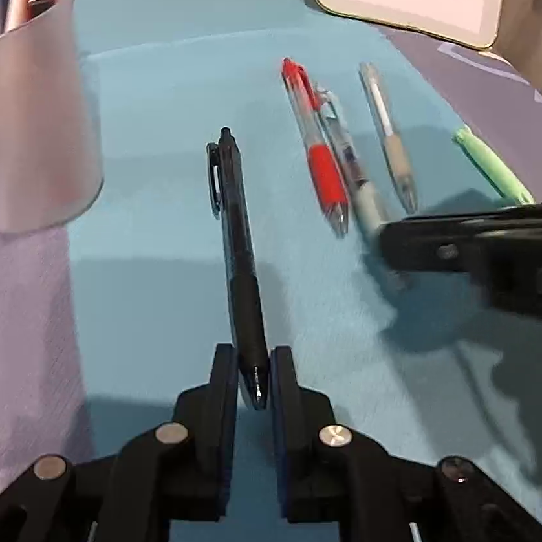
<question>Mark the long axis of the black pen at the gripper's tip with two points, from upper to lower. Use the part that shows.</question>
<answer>(219,128) and (261,409)</answer>
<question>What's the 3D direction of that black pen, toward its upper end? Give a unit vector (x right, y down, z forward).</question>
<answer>x=-0.17, y=-0.80, z=0.58</answer>
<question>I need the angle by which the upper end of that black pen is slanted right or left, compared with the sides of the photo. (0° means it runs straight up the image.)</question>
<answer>Left by 8 degrees.</answer>
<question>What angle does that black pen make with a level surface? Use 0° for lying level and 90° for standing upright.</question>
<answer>7 degrees.</answer>
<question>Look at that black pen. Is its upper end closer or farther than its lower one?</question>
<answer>Farther.</answer>
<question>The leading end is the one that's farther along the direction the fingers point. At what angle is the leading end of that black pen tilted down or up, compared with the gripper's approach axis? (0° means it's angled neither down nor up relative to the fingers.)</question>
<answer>Up by 37 degrees.</answer>
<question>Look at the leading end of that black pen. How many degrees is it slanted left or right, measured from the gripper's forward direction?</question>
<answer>Left by 10 degrees.</answer>
